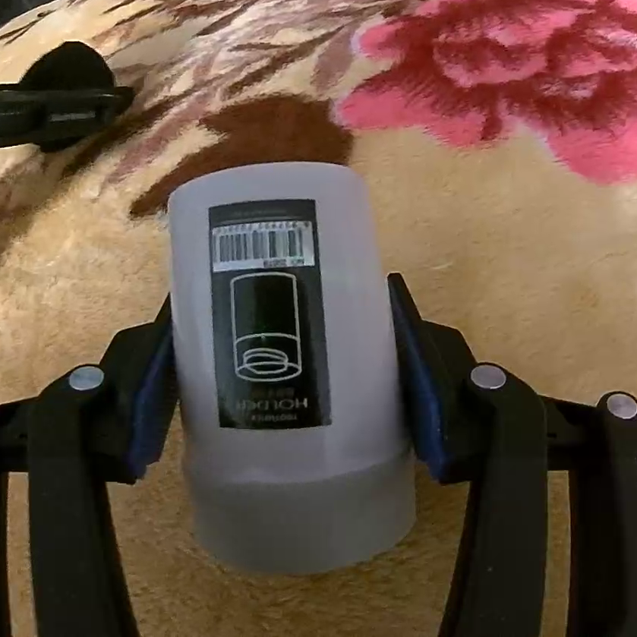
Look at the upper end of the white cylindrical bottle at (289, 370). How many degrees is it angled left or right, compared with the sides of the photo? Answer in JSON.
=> {"direction": "left", "degrees": 7}
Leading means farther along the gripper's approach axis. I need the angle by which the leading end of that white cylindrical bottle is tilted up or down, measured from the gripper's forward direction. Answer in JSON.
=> {"direction": "up", "degrees": 57}
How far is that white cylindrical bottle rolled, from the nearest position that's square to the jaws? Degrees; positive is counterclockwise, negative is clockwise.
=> 8
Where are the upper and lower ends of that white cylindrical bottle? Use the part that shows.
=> (267, 164) and (314, 572)
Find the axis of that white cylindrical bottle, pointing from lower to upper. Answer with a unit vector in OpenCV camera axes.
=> (-0.12, -0.99, 0.01)
